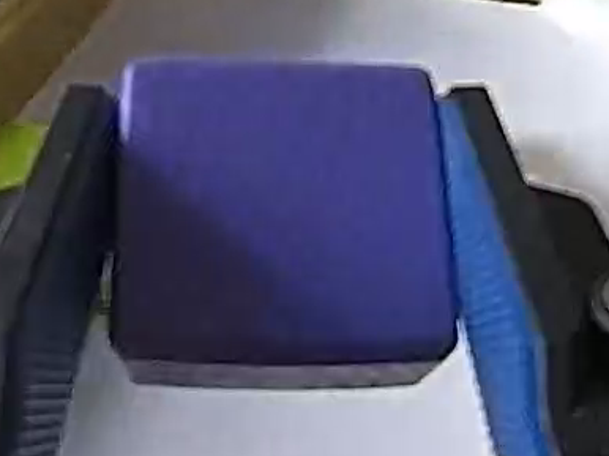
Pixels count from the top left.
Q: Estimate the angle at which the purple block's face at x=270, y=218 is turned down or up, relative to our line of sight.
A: Up by 15°.
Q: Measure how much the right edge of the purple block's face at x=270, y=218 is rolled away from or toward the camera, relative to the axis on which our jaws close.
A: Away from the camera by 1°.
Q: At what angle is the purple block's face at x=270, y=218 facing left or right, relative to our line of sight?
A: Right by 2°.
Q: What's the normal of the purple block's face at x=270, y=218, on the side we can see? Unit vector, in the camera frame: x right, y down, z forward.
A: [0.06, -0.24, -0.97]
